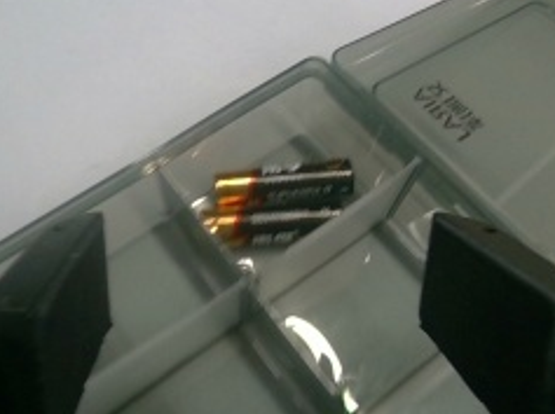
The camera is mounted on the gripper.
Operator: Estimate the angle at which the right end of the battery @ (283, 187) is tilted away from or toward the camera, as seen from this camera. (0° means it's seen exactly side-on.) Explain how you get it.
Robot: Ends: right (353, 180); left (215, 194)
Axis, left to right (right, down, forward): x=0.98, y=-0.10, z=0.17
Result: 11° away
